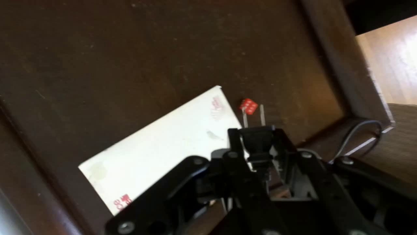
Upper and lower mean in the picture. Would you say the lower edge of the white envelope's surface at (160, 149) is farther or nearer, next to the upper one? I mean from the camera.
Farther
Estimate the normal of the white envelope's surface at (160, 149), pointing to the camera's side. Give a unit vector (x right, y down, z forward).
(0.11, 0.08, -0.99)
